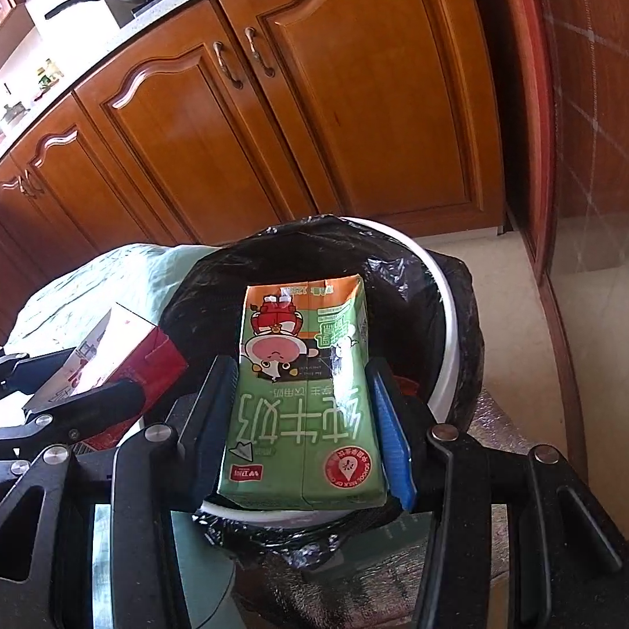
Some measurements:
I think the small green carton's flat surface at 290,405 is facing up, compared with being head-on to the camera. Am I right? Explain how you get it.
Normal (right, down, forward): x=-0.14, y=-0.62, z=-0.77
Result: Yes.
